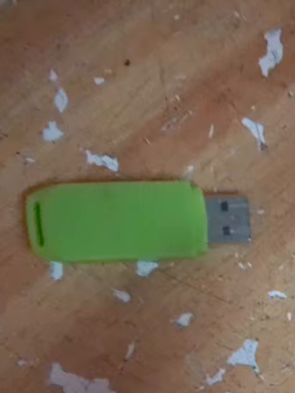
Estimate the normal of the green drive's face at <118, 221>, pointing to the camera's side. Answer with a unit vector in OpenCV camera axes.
(-0.20, -0.23, -0.95)
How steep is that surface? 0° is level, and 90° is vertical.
3 deg
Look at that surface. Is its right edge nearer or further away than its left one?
nearer
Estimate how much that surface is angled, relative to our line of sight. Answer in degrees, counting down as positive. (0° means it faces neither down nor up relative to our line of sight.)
-11
